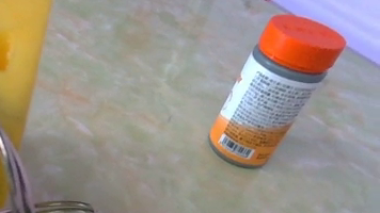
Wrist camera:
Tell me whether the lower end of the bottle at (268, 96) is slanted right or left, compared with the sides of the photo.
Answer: Left.
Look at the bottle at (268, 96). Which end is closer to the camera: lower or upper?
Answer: The upper end.
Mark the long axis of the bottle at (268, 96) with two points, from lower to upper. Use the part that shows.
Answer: (227, 161) and (316, 22)
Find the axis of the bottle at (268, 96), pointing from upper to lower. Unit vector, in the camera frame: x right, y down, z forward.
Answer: x=-0.36, y=0.80, z=0.49
